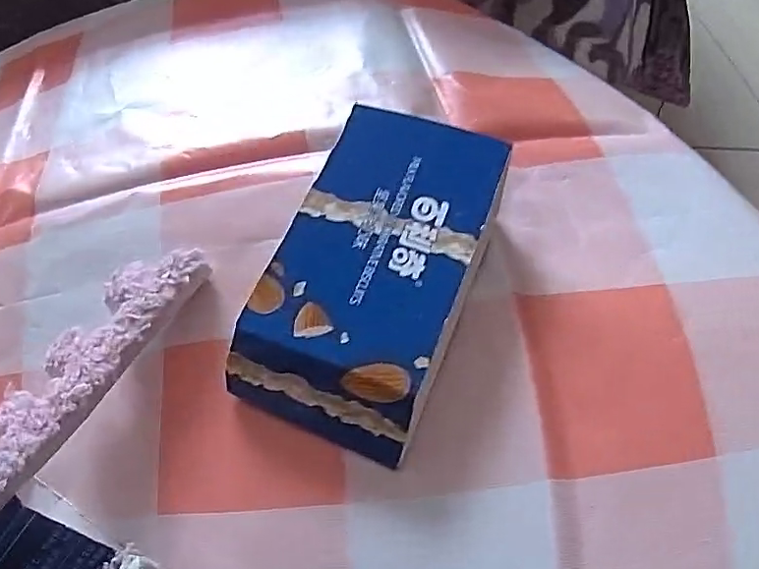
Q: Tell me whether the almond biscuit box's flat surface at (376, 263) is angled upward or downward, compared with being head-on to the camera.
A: Upward
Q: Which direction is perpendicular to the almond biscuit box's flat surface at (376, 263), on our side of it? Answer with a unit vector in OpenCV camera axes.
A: x=-0.09, y=-0.48, z=-0.87
